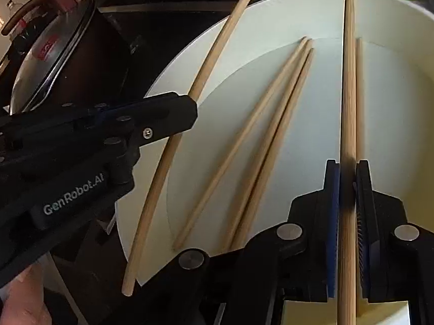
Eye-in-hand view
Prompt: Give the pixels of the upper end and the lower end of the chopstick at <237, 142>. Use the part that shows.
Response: <307, 37> and <175, 250>

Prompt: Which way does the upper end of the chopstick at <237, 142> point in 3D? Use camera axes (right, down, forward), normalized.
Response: (0.53, -0.84, 0.09)

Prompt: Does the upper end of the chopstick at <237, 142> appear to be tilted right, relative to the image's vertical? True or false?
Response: true

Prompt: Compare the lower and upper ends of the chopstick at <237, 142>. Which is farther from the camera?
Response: upper

